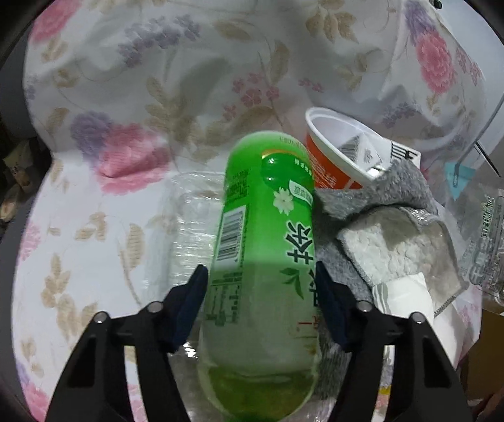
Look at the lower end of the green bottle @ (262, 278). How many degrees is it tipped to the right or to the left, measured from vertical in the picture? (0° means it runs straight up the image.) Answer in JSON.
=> {"direction": "left", "degrees": 4}
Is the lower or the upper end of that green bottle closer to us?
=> The lower end.
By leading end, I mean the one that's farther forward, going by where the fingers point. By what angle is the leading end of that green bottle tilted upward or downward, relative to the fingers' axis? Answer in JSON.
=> {"direction": "up", "degrees": 45}
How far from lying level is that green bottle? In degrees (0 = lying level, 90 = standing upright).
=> 5°.
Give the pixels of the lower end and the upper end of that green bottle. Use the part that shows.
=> (251, 421) and (270, 131)
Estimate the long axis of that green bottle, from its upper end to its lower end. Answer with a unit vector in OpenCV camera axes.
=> [-0.09, 0.85, -0.53]
